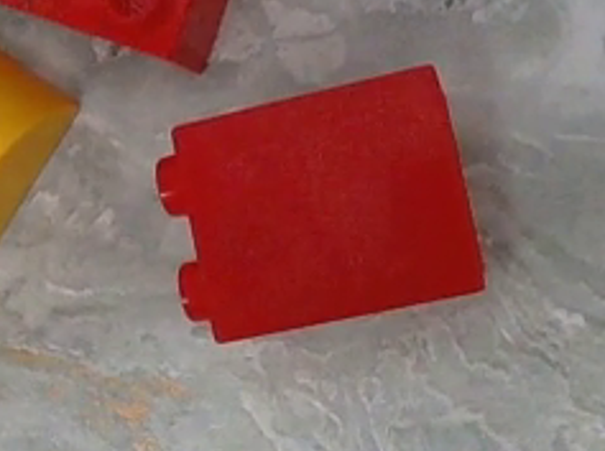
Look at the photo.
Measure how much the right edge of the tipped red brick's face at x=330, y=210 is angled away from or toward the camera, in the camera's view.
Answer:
8° toward
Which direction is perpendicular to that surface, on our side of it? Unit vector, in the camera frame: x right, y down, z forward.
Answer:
x=-0.16, y=0.03, z=-0.99
